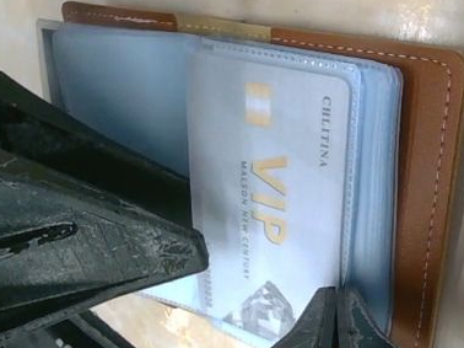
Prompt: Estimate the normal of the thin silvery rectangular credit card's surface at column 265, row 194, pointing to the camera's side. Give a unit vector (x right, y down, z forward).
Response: x=-0.69, y=0.23, z=-0.69

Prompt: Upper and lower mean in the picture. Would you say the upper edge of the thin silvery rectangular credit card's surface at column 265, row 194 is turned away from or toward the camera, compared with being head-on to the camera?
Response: toward

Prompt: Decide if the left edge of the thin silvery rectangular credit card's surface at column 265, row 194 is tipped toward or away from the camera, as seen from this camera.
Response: away

